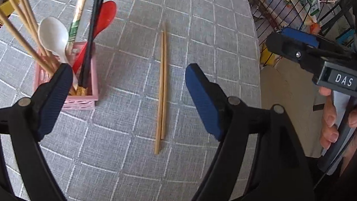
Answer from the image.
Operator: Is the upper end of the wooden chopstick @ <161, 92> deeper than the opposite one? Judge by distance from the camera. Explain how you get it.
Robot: Ends: upper <162, 30>; lower <156, 154>
Axis, lower to upper (right, down, forward): x=-0.01, y=-0.97, z=0.23
Result: yep
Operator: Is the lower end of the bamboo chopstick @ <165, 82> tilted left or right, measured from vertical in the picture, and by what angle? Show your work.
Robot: Ends: lower <163, 139>; upper <164, 23>
Result: 1 degree left
